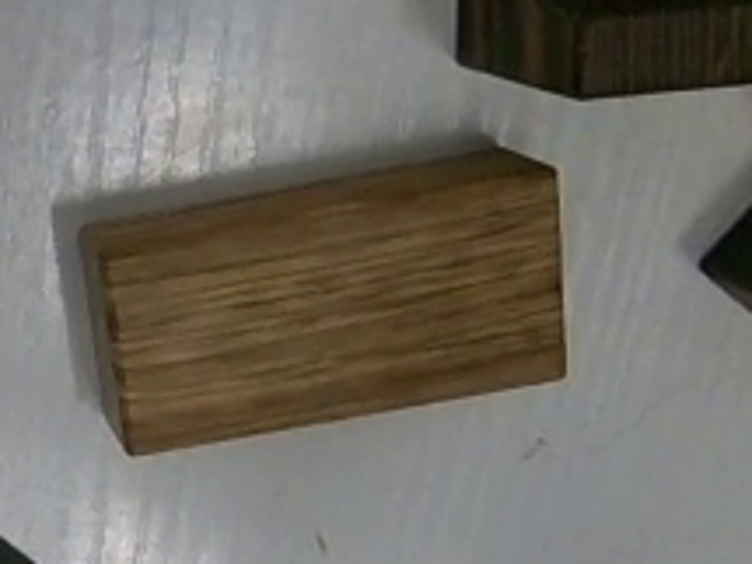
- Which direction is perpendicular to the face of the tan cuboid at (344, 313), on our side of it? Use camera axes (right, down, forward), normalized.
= [0.37, 0.27, -0.89]
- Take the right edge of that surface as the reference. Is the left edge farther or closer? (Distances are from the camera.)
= closer
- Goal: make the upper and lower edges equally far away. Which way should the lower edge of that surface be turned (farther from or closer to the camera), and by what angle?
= turn it 18° closer to the camera
